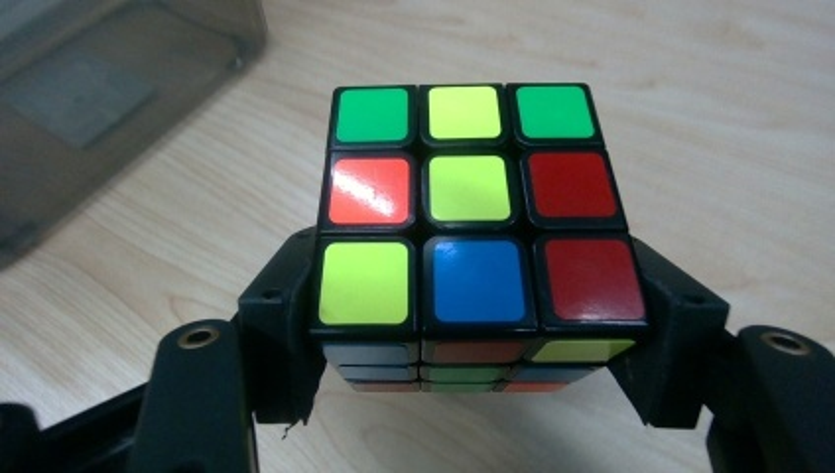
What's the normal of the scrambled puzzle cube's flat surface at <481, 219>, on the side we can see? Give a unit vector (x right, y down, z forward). x=-0.02, y=-0.46, z=-0.89
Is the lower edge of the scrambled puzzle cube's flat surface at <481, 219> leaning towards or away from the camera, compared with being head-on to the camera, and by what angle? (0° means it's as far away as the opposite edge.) 30 deg towards the camera
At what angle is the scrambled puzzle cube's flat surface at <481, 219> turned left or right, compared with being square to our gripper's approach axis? 3 deg left
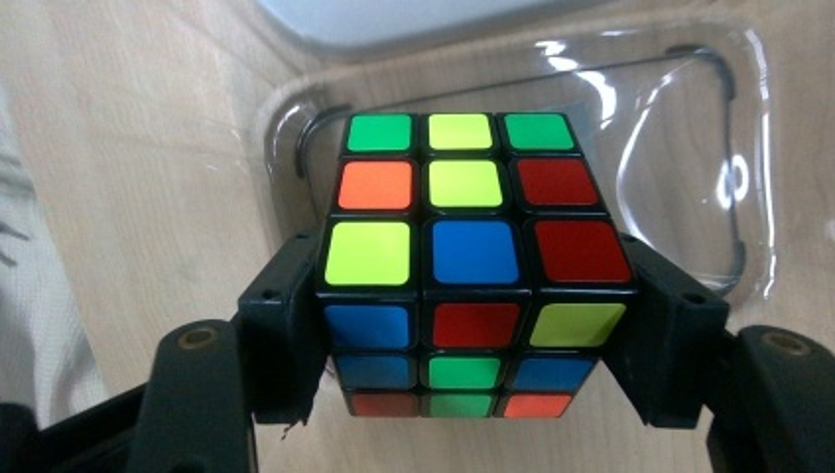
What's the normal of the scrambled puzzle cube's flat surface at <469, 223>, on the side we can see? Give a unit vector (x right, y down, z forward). x=-0.01, y=-0.62, z=-0.78
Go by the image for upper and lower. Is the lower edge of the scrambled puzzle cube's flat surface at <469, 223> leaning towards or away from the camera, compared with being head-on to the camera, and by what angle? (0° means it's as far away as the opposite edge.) 40 deg towards the camera
